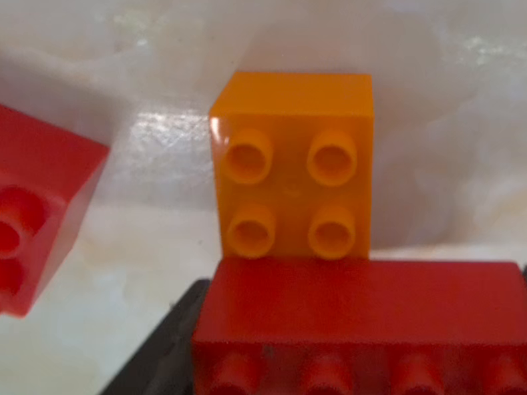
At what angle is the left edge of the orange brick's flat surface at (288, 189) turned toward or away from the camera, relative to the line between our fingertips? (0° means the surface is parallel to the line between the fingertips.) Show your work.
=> Normal (right, down, forward): x=-0.14, y=0.48, z=-0.87
Line between the fingertips: x=0.97, y=0.04, z=-0.22
Result: Toward the camera by 5 degrees.
